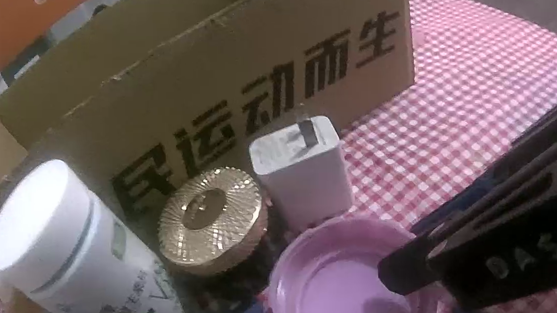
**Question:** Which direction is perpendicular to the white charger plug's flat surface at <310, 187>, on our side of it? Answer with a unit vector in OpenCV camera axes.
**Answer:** [0.21, 0.60, -0.77]

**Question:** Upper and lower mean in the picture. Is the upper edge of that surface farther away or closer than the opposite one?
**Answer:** closer

